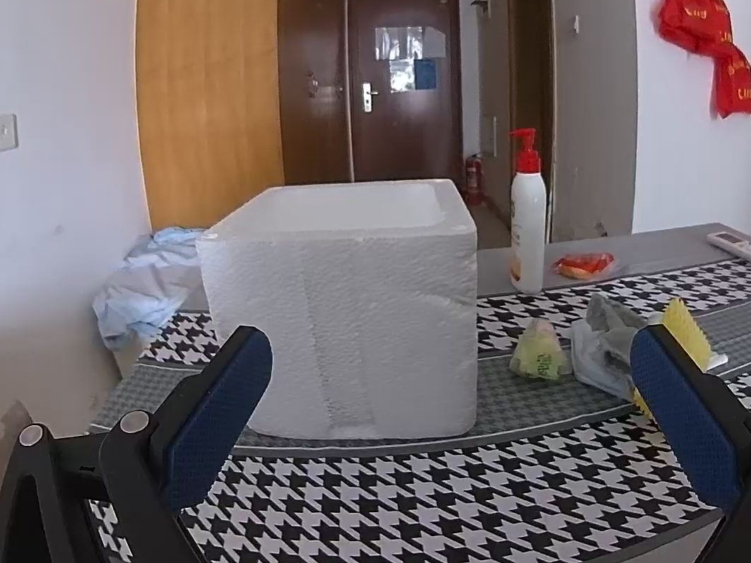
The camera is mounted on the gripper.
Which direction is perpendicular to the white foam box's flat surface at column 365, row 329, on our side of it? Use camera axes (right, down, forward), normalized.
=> x=-0.06, y=0.40, z=-0.91
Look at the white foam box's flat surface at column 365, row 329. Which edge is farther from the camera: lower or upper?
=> The lower edge.
